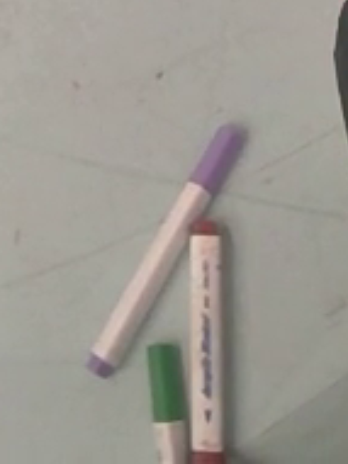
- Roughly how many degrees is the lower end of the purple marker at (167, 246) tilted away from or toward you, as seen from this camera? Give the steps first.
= Ends: lower (95, 372); upper (236, 126)
Axis, upper to lower (right, down, forward): (-0.51, 0.85, -0.11)
Result: toward me by 6 degrees
